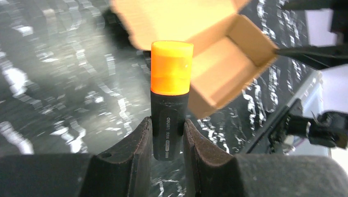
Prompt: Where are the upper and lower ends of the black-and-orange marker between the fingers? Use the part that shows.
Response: 172,41 and 168,161

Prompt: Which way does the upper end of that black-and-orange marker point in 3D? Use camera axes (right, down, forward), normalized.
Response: x=0.03, y=-0.90, z=-0.43

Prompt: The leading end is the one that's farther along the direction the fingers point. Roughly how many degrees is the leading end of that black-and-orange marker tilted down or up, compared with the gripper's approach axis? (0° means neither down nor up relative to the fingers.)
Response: up by 66 deg

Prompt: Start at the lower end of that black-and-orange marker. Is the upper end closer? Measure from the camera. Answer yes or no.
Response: yes

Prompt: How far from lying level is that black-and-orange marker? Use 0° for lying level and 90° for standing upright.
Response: 17 deg

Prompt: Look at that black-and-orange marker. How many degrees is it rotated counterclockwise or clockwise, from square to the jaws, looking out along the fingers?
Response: clockwise by 1 deg

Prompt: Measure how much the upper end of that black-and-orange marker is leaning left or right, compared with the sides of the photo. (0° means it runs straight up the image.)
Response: right by 2 deg

